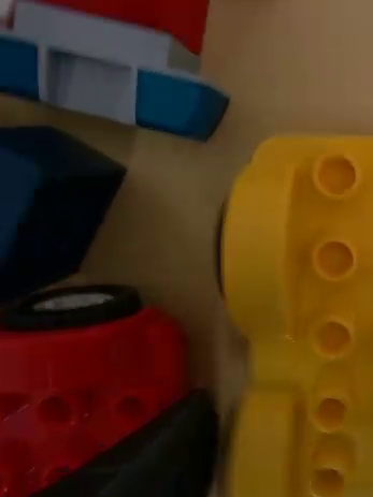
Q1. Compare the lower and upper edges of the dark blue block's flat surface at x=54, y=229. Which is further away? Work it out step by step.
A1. Normal (right, down, forward): x=0.86, y=0.47, z=-0.20
Result: the lower edge

